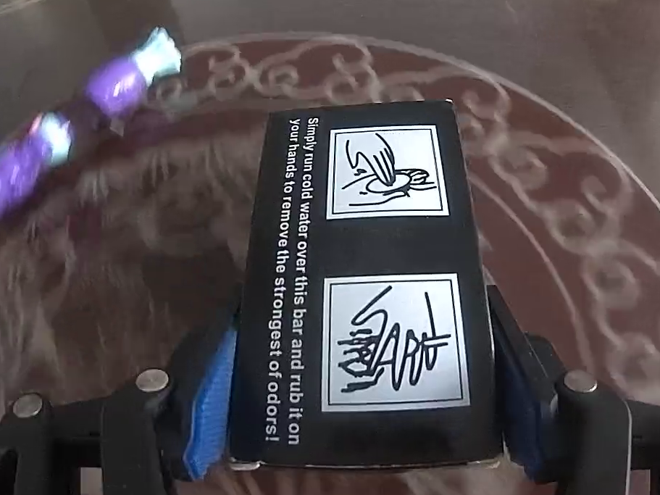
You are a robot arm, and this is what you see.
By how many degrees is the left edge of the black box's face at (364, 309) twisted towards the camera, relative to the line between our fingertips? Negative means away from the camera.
-3
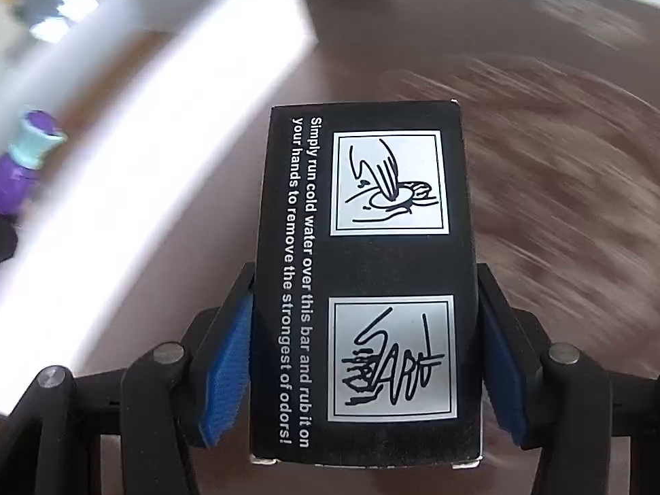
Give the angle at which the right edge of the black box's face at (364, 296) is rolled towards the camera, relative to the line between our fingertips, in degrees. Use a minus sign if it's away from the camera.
3
